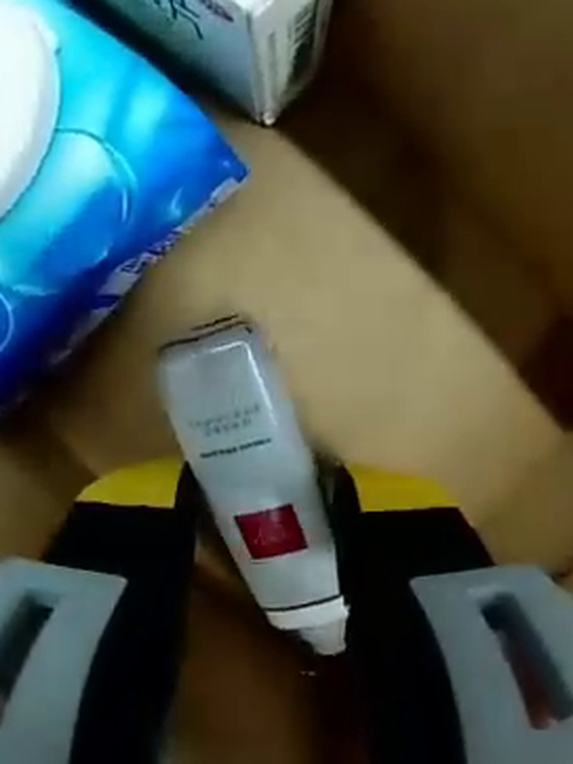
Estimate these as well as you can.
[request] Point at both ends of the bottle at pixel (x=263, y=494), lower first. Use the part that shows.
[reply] (x=322, y=659) and (x=209, y=324)
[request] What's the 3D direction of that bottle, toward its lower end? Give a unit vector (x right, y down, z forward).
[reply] (0.27, 0.93, 0.23)
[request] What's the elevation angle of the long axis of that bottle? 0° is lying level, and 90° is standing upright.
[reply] 0°
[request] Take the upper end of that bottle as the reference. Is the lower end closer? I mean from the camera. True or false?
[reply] false
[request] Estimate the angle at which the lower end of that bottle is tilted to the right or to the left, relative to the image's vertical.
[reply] to the right by 19°
